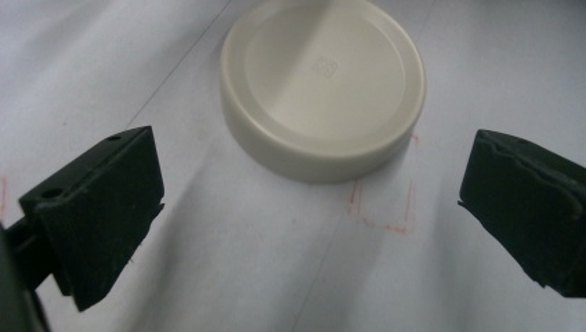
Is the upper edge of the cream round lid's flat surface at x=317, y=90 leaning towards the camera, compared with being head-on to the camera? no
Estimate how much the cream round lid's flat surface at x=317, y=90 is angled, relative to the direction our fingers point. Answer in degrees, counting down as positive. -38
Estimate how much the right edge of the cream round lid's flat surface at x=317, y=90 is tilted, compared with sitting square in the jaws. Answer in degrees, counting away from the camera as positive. 7
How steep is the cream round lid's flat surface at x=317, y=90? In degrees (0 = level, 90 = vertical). 0°
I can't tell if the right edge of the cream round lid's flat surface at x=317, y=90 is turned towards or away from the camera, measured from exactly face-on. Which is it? away from the camera
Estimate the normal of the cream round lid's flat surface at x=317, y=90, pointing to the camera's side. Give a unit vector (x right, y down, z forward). (0.12, -0.35, -0.93)
